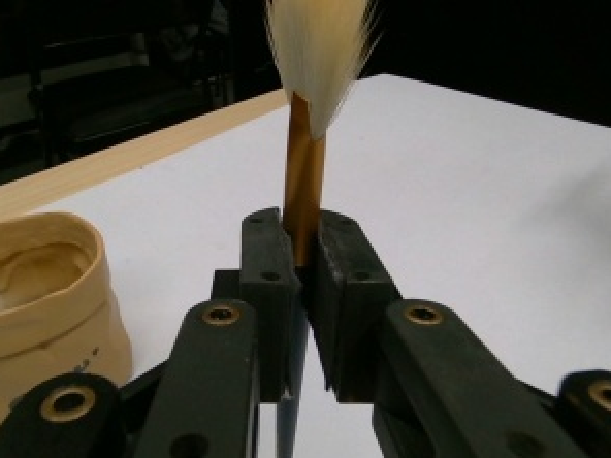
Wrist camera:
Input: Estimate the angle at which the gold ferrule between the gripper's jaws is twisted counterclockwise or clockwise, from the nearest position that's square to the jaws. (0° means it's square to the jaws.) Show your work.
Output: Ends: lower <301, 265>; upper <305, 93>
Axis, upper to lower (right, down, forward): x=-0.03, y=0.92, z=0.39
Fingers: x=-0.08, y=-0.26, z=0.96
Result: 0°
